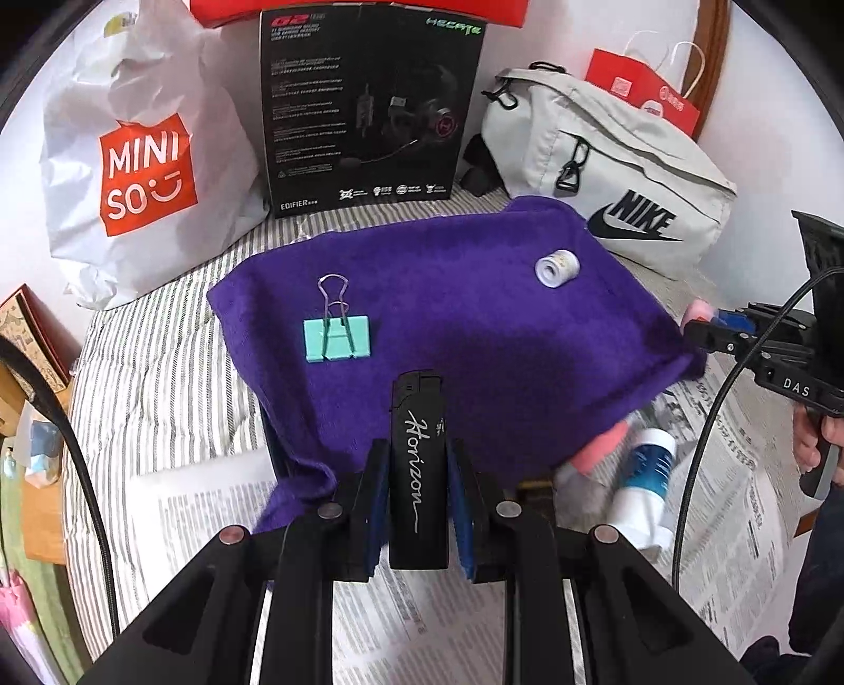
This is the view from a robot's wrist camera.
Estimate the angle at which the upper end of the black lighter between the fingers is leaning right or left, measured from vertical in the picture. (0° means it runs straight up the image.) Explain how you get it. Ends: upper (415, 371); lower (418, 569)
Result: 1 deg left
